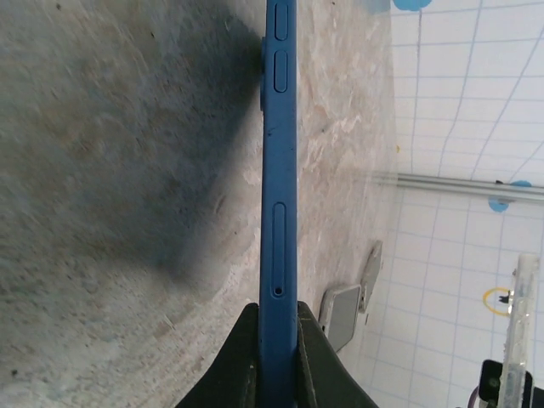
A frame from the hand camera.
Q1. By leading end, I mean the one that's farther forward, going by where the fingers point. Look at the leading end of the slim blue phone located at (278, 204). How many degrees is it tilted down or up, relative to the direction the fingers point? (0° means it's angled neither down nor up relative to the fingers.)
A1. Up by 50 degrees

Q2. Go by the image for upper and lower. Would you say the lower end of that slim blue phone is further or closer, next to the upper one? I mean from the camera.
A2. Closer

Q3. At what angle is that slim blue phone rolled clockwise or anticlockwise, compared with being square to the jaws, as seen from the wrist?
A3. Clockwise by 1 degree

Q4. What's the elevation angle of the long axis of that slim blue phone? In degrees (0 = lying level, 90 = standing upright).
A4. 13 degrees

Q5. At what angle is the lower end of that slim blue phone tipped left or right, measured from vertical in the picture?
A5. 0 degrees

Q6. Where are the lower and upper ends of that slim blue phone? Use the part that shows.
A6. (278, 407) and (278, 0)

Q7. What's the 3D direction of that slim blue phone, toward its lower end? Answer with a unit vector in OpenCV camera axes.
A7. x=0.00, y=0.97, z=-0.22

